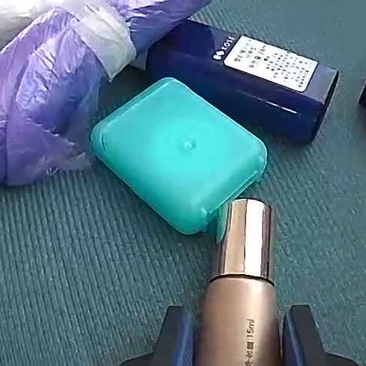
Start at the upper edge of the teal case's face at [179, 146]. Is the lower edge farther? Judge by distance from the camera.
no

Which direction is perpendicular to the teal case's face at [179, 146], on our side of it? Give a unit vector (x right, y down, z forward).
[0.00, -0.50, -0.87]

